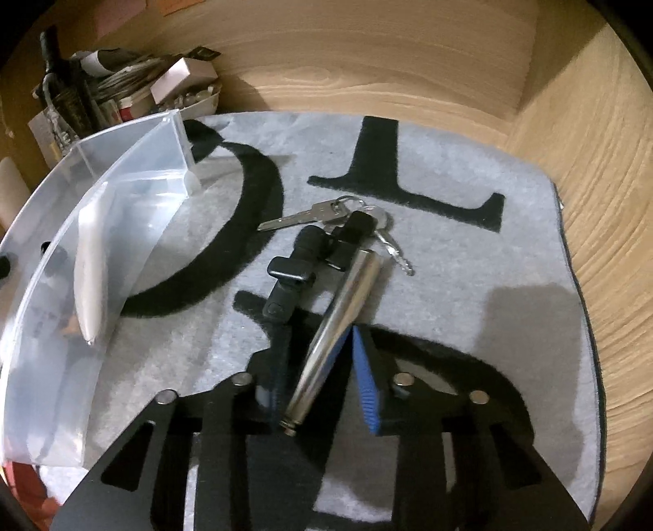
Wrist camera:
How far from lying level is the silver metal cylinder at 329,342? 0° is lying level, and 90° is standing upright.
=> 5°
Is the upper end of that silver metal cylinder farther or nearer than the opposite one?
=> farther
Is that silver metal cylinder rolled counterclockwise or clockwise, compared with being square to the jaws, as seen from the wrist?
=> clockwise
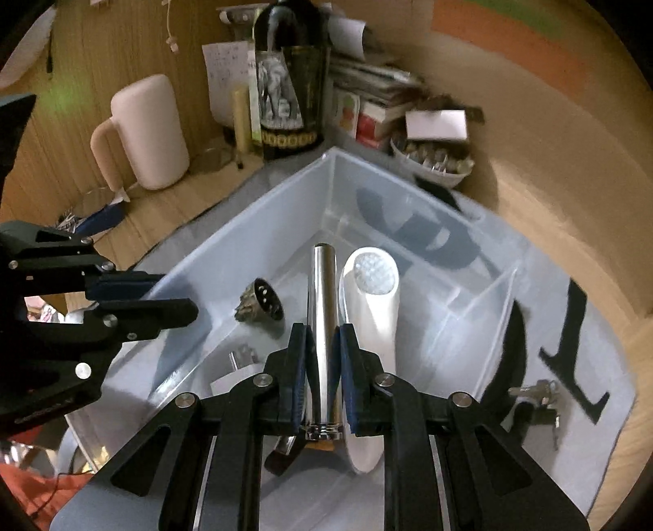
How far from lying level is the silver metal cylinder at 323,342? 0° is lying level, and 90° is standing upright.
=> 2°
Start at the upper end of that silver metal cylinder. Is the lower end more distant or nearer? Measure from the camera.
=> nearer
